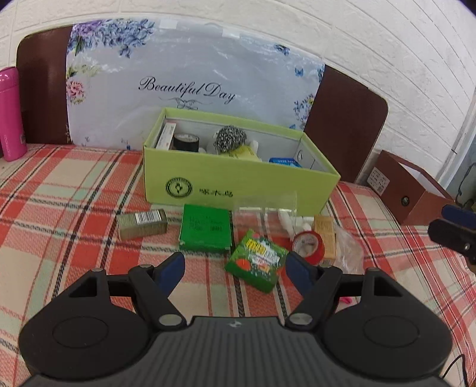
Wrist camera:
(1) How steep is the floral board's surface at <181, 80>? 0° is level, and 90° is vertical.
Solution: 87 degrees.
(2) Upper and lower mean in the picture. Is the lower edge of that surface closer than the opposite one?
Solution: Nope.
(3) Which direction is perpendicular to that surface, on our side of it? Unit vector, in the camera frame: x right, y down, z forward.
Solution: [0.14, 0.61, -0.78]
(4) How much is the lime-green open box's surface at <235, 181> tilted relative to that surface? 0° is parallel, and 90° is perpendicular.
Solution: 3 degrees.
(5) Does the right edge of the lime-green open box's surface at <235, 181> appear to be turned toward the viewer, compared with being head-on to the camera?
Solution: Nope.
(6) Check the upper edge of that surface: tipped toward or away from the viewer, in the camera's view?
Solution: Toward.
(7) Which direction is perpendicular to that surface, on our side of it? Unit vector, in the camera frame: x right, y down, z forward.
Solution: [0.13, 0.65, -0.75]
